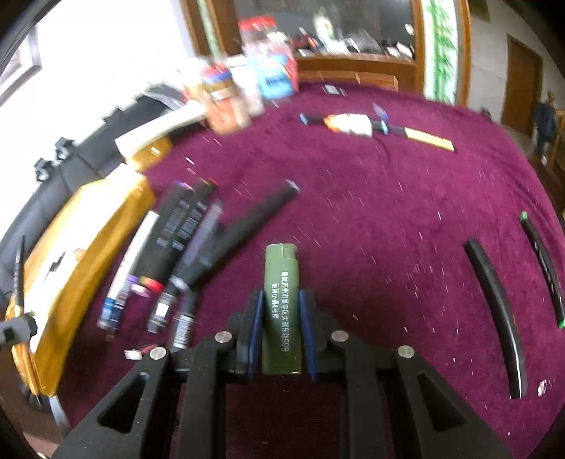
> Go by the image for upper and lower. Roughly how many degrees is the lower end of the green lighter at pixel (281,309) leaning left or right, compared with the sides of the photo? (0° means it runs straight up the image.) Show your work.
Ends: lower (281,374); upper (281,243)
Result: 0 degrees
